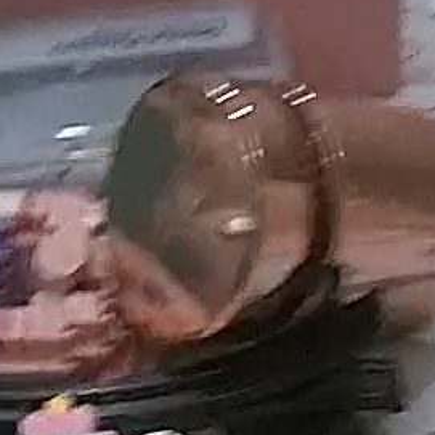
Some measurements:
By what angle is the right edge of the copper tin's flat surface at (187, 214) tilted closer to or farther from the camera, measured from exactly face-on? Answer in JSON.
{"direction": "closer", "degrees": 53}

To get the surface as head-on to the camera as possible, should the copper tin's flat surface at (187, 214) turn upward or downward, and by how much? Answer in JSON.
{"turn": "up", "degrees": 1}

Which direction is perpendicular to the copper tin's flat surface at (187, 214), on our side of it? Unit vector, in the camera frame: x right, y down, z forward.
(-0.78, 0.01, -0.62)

